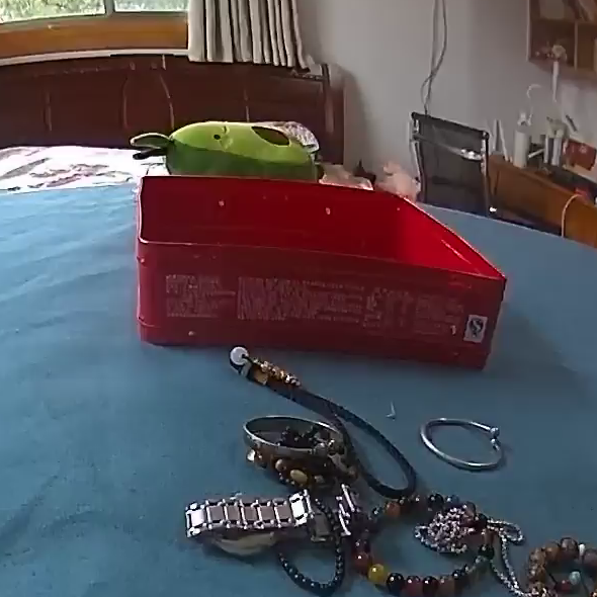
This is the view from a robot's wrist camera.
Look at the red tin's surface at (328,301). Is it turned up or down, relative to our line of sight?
Down.

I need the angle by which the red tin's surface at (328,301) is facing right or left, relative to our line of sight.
Right by 14 degrees.

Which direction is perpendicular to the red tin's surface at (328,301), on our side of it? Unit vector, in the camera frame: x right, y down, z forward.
[0.19, 0.34, -0.92]

